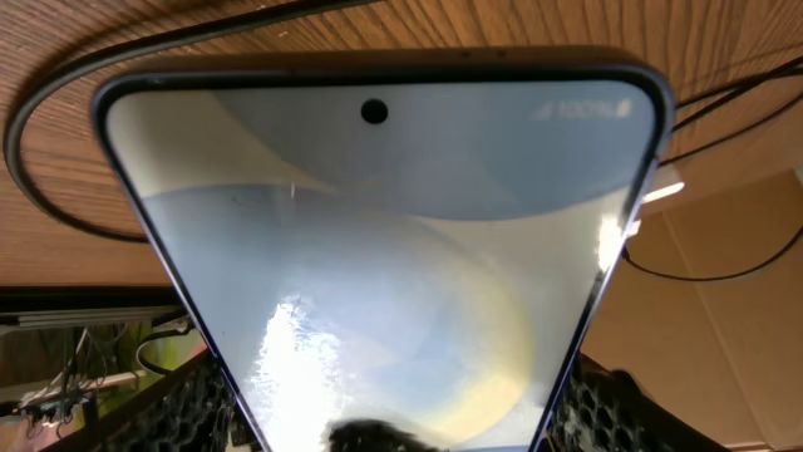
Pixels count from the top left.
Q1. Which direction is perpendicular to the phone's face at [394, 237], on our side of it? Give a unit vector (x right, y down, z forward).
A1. [-0.01, 0.55, -0.83]

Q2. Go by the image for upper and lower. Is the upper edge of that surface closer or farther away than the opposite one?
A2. closer

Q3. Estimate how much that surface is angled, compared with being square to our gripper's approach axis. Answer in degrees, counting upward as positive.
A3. -7

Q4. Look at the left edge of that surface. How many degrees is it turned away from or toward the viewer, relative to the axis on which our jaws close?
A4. 0°

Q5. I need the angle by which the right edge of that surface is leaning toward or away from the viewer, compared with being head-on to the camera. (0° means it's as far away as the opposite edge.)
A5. 2° toward the viewer

